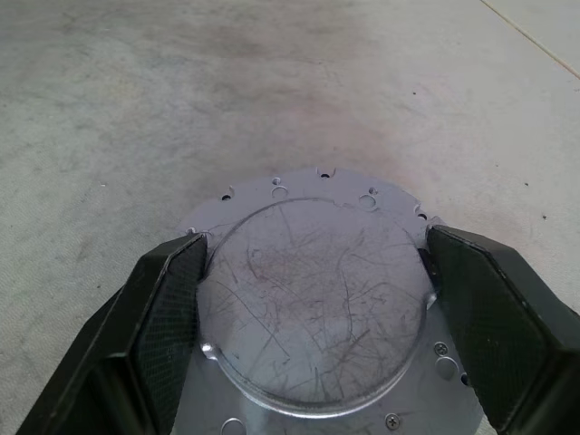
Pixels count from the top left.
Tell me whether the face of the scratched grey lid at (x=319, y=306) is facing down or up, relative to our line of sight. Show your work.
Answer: Normal (right, down, forward): [-0.01, -0.60, -0.80]
Result: Up.
